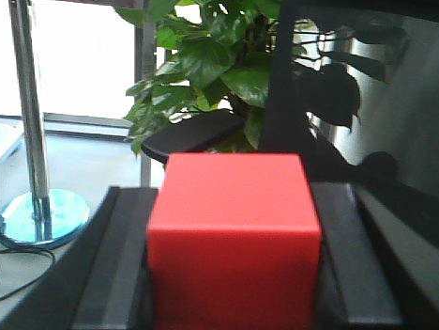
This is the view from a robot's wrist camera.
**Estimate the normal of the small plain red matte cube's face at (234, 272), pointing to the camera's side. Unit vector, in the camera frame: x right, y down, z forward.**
x=-0.01, y=0.50, z=-0.86

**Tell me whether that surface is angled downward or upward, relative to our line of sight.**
Downward.

